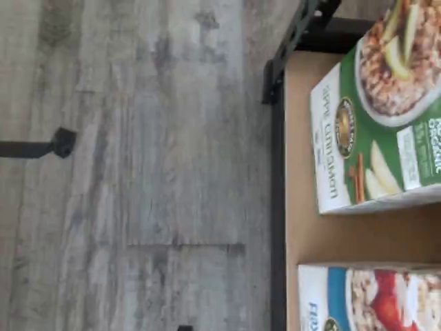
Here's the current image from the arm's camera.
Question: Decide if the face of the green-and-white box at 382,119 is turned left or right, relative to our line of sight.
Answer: left

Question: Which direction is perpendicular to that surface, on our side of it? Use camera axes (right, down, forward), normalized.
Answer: x=-0.99, y=0.00, z=-0.15

